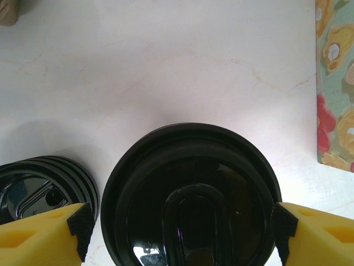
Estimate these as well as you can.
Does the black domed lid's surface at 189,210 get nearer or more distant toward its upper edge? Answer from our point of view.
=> nearer
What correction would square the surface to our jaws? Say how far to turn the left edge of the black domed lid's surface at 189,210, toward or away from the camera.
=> 0 degrees
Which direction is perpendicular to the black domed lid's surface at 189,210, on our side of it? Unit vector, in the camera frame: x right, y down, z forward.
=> [-0.02, 0.07, -1.00]
